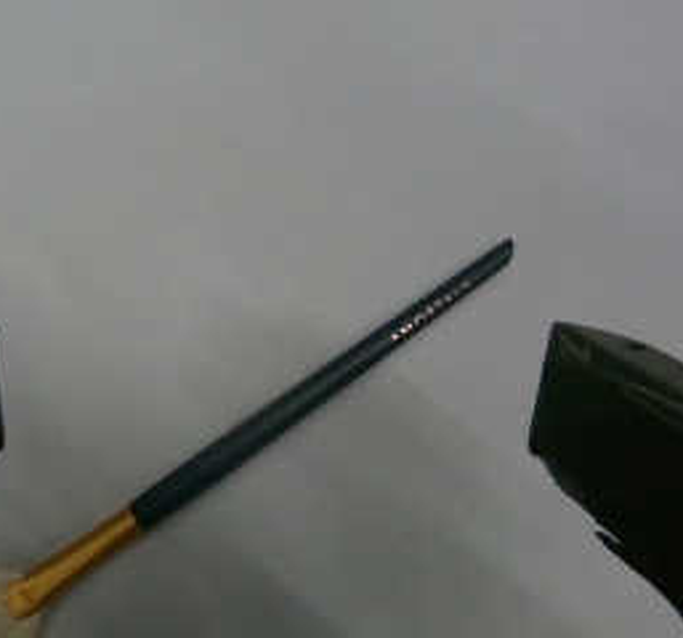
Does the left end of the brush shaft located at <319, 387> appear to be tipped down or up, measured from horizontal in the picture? down
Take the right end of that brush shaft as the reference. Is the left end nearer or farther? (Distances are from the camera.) nearer
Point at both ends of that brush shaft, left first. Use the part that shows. <136, 519> and <514, 246>
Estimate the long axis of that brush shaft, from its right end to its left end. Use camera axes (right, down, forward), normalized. x=-0.78, y=0.57, z=-0.25
